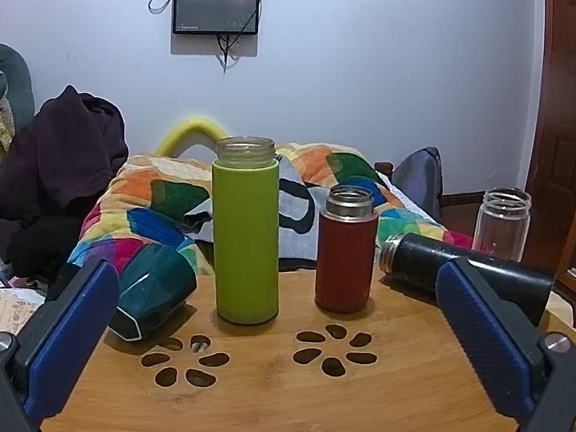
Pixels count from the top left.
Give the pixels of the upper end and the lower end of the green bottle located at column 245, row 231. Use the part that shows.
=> column 243, row 137 and column 248, row 324
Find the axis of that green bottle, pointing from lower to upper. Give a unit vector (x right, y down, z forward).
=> (0.01, -0.94, -0.35)
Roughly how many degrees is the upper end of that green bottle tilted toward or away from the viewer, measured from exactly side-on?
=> Toward by 24°.
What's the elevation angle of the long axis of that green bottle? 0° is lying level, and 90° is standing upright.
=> 89°.
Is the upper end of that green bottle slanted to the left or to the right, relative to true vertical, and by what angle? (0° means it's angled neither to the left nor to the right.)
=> Left by 1°.
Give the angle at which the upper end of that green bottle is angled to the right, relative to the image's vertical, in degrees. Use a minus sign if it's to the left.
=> -1
